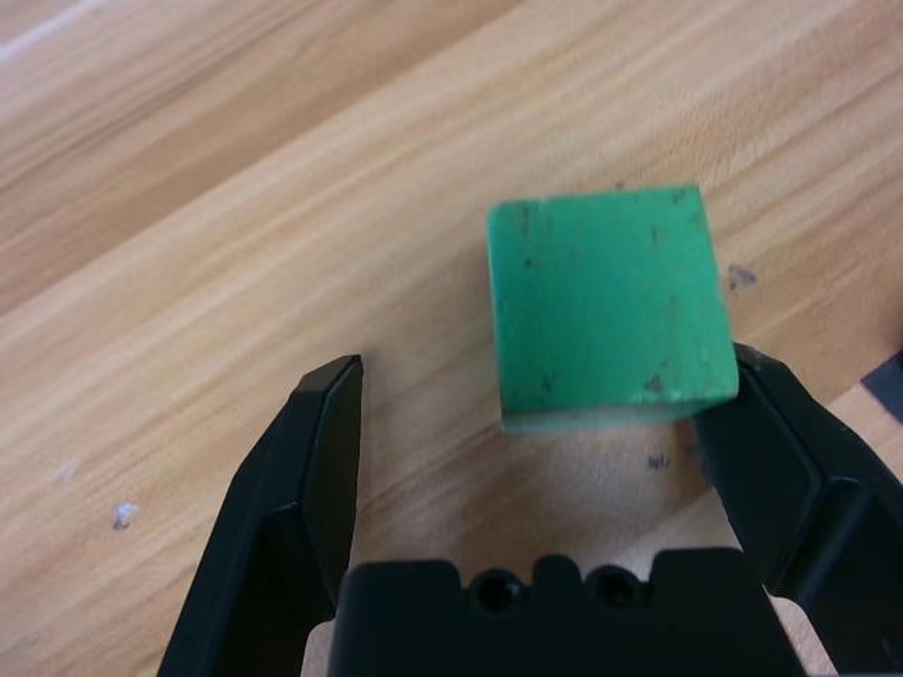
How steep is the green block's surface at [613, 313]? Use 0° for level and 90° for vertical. 2 deg
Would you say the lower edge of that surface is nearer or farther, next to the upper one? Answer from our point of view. nearer
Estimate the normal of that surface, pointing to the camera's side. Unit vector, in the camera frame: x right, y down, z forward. [-0.11, -0.25, -0.96]
